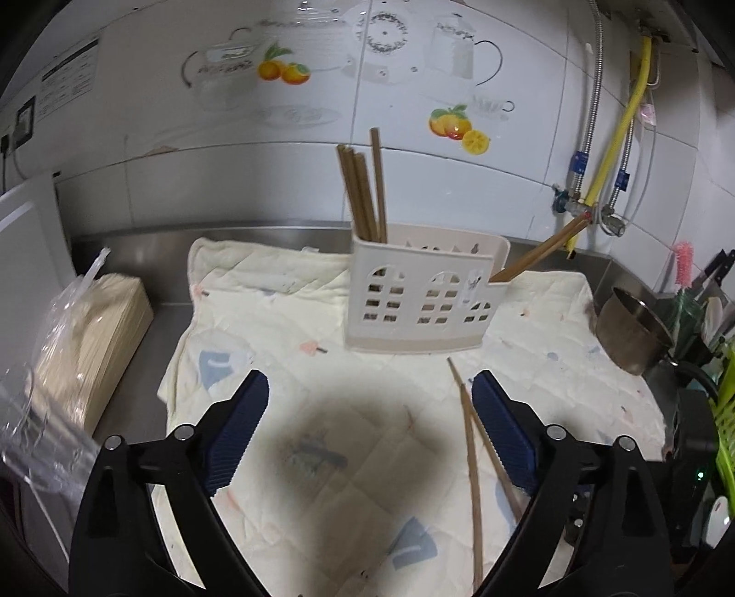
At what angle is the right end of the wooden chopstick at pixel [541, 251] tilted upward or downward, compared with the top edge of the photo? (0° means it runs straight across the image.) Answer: Up by 35°.
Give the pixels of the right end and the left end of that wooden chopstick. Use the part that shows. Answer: [588, 216] and [492, 285]
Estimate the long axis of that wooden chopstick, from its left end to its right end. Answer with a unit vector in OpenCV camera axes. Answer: x=0.58, y=-0.49, z=-0.65
